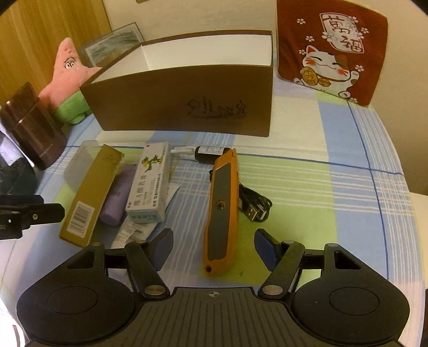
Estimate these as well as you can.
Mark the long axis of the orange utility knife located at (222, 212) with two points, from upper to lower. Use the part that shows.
(227, 148) and (216, 276)
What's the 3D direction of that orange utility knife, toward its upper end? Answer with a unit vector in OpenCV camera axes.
(0.10, -0.86, 0.51)
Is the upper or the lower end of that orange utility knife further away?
Upper
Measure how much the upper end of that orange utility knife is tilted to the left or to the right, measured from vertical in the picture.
5 degrees right
